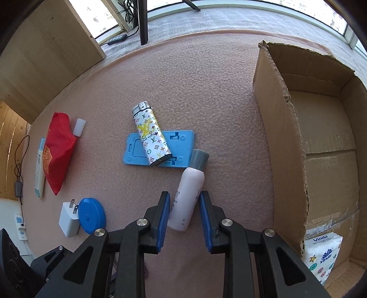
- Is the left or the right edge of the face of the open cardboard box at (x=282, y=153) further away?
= left
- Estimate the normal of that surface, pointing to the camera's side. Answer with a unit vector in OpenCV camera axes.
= (-0.95, 0.12, 0.29)
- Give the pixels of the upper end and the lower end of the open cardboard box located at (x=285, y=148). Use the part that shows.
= (x=250, y=45) and (x=281, y=256)
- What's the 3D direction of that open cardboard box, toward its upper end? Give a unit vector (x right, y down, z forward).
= (-0.06, -0.98, 0.19)
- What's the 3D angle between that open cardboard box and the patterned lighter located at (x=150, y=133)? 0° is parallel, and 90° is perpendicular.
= 27 degrees
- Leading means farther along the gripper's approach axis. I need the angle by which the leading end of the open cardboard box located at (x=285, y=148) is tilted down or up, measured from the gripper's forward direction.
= 68 degrees up
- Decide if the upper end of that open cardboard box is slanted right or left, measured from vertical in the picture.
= left
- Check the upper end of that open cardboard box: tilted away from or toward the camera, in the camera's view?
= away
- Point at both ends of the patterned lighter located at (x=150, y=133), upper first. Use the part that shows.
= (x=139, y=102) and (x=161, y=163)
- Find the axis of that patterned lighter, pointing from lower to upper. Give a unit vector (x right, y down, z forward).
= (-0.39, -0.79, 0.47)
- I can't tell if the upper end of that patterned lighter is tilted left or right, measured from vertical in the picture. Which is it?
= left
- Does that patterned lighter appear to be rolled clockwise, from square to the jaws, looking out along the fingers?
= no
